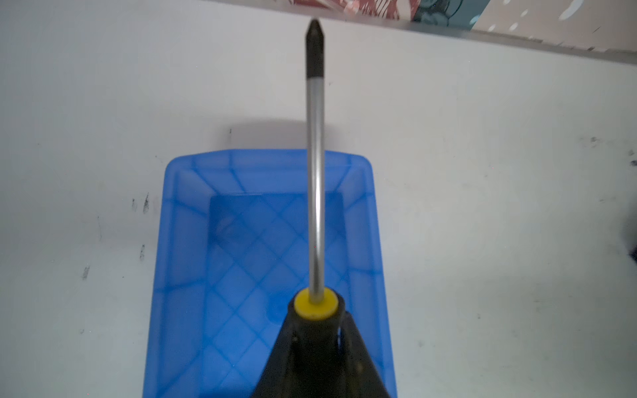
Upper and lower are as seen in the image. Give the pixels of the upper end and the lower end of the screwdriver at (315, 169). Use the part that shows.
(314, 18) and (316, 303)
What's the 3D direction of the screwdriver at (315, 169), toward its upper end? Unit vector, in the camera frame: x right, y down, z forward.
(0.00, -0.96, -0.27)
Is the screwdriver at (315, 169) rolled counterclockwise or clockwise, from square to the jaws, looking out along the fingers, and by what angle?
0 degrees.
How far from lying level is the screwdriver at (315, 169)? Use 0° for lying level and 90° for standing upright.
30 degrees.
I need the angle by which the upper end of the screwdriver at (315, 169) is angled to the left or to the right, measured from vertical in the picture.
0 degrees.
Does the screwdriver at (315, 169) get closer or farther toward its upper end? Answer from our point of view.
Closer.
